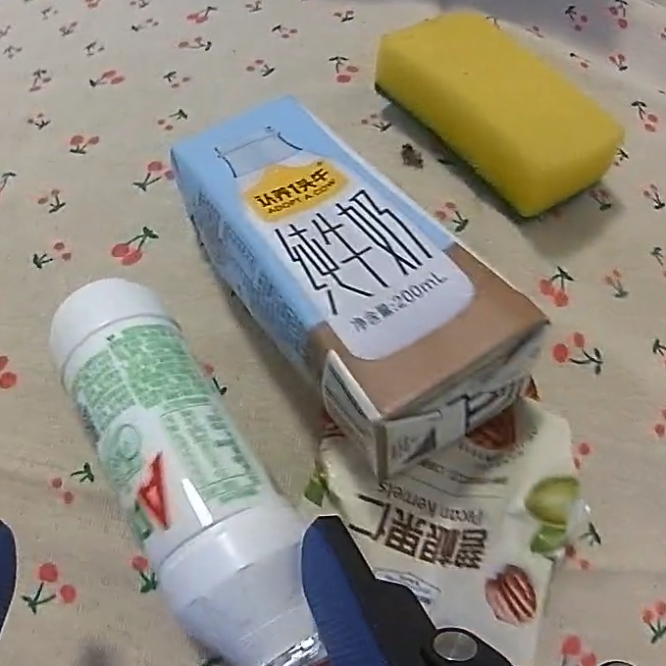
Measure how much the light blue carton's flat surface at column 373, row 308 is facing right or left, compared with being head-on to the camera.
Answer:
Left by 5°
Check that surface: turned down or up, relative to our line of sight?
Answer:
Up
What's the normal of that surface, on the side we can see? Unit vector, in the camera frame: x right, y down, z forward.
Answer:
[-0.12, -0.58, -0.81]
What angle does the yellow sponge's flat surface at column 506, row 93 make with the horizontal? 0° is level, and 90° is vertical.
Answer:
4°
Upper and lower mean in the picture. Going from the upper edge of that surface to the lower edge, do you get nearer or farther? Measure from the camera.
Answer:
Nearer
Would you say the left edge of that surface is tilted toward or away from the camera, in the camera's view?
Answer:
Toward
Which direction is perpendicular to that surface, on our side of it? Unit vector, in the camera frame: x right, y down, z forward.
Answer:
[0.09, -0.47, -0.88]
